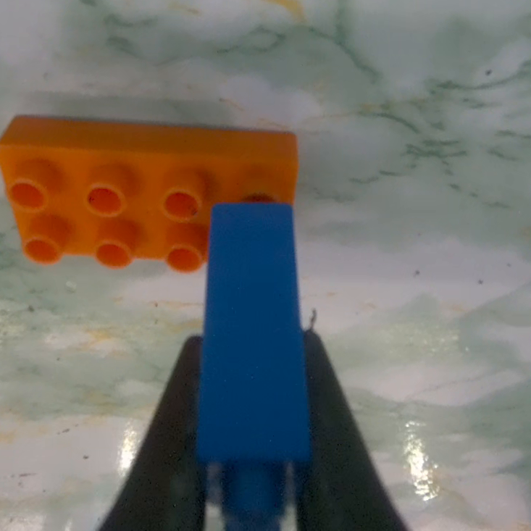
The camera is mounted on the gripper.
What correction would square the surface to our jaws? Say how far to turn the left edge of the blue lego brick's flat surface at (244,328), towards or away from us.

Turn it away from us by 2°.

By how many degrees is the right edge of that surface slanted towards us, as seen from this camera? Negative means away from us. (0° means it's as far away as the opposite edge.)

-3

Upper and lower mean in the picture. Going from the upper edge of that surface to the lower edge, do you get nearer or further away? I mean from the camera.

Nearer.

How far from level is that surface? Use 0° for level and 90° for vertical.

80°.

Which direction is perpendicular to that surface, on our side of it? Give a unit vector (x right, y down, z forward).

[0.08, -0.47, -0.88]

